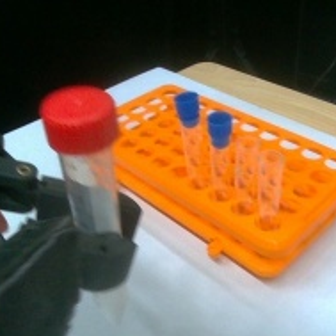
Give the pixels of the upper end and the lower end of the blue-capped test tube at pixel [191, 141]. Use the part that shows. [185, 91] and [197, 188]
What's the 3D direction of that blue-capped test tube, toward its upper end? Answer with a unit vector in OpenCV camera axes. (-0.14, -0.71, -0.69)
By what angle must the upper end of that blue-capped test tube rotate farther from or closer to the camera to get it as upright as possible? turn it farther from the camera by 8°
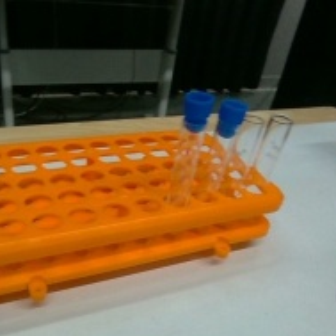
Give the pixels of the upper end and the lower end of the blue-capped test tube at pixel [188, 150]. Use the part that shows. [200, 91] and [177, 205]
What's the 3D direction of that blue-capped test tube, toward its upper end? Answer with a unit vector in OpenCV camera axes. (0.13, -0.80, -0.58)
